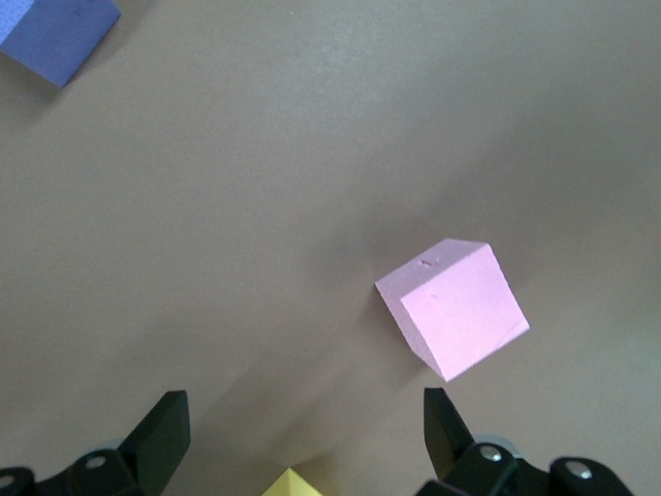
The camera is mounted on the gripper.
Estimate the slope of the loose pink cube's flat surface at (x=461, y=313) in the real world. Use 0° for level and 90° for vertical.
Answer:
2 degrees.
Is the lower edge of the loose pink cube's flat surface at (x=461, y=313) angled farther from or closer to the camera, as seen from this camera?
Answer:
Farther.
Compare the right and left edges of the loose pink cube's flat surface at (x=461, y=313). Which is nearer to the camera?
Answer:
Left.
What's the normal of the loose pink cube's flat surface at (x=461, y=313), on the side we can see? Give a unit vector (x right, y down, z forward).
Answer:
x=0.12, y=0.10, z=-0.99
